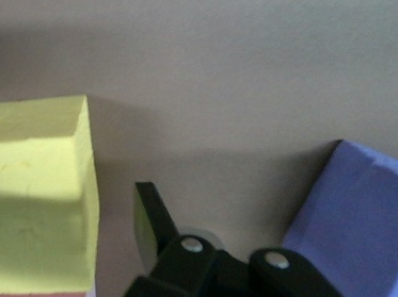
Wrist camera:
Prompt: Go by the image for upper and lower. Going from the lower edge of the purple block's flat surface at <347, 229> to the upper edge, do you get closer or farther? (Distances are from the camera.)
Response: Farther.

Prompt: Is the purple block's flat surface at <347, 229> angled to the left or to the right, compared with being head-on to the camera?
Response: To the left.

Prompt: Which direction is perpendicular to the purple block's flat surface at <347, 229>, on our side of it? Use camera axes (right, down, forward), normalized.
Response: (-0.87, -0.38, -0.33)

